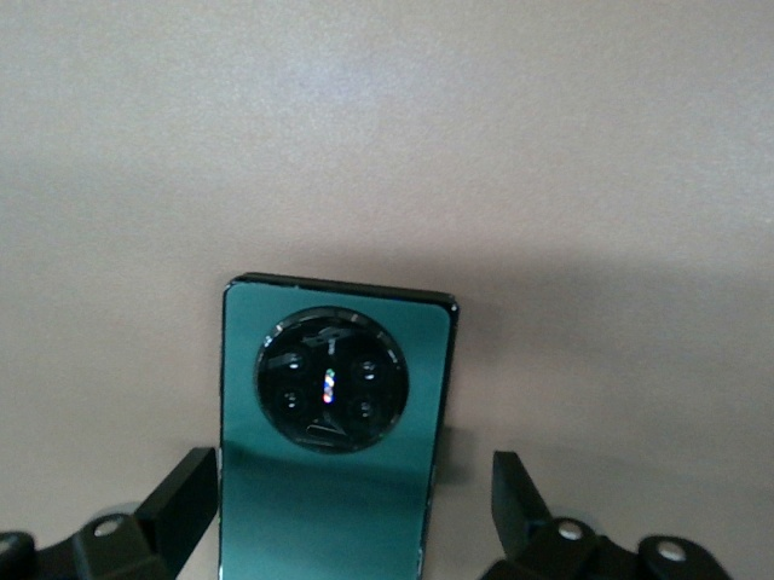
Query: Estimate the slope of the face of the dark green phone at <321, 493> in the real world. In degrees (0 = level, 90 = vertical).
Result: 2 degrees.
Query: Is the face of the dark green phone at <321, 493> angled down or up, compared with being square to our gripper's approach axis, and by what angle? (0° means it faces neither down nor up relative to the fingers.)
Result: Down by 7 degrees.
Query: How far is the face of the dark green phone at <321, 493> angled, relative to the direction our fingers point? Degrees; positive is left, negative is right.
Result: 4
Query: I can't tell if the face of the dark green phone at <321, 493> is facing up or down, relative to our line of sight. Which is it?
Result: Down.
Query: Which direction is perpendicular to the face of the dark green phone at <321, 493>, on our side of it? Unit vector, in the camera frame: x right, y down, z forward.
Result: [-0.06, 0.24, -0.97]
